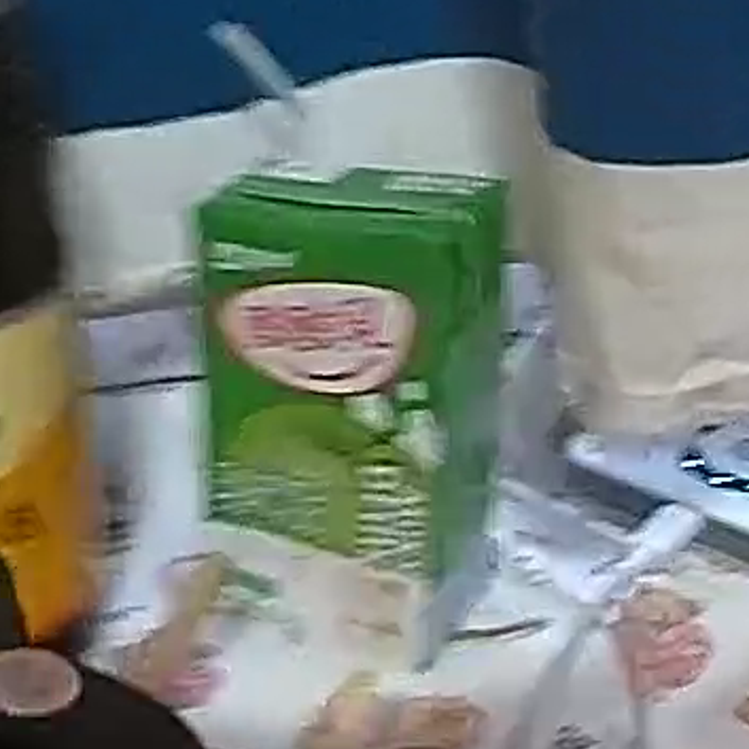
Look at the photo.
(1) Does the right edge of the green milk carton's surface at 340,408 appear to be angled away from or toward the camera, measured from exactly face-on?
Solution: Toward
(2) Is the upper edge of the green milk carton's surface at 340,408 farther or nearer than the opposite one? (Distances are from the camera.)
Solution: Nearer
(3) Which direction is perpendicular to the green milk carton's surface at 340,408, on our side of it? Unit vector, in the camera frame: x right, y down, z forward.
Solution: (-0.42, 0.38, -0.82)
